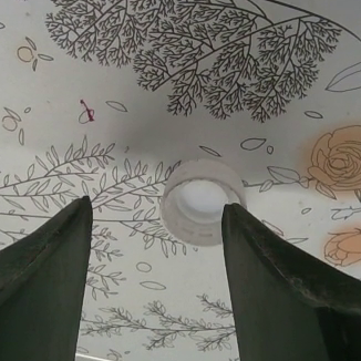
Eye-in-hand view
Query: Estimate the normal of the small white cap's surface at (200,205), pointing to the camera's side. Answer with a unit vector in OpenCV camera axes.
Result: x=-0.09, y=0.57, z=-0.81
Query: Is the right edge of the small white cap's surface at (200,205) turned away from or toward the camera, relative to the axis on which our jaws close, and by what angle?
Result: 7 degrees toward
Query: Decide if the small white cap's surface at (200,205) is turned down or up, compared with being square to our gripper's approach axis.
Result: up
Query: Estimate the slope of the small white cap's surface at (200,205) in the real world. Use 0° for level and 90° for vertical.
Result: 2 degrees
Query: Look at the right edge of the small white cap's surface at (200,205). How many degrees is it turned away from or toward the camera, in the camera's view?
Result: 4 degrees toward
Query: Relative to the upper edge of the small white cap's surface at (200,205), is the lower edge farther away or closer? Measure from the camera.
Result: farther away
